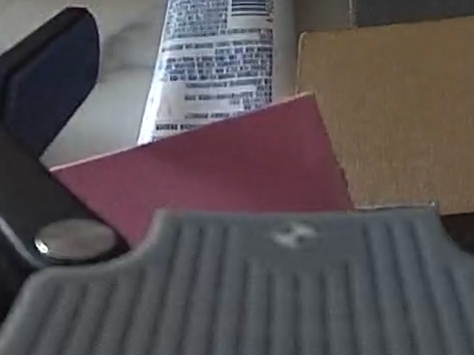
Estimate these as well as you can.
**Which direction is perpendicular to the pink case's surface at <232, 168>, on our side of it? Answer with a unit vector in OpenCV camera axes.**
(-0.16, 0.24, -0.96)

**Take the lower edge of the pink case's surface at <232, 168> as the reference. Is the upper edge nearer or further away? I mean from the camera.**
nearer

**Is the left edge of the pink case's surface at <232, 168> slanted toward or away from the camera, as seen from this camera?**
away

